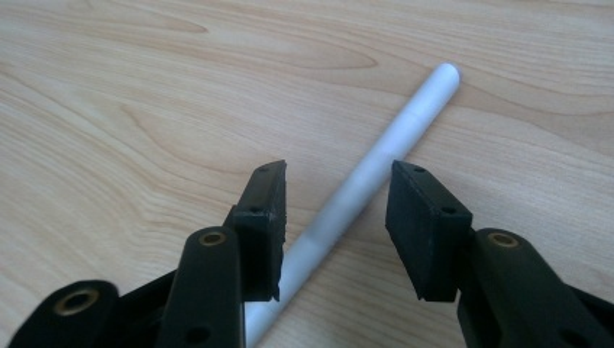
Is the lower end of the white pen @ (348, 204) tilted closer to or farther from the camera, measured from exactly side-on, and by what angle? Closer to the camera by 8 deg.
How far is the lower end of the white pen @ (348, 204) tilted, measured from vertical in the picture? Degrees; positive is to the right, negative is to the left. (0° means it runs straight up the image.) -37
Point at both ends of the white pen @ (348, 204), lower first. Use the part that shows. (241, 342) and (454, 65)
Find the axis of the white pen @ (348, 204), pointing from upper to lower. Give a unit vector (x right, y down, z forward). x=-0.62, y=0.78, z=-0.10
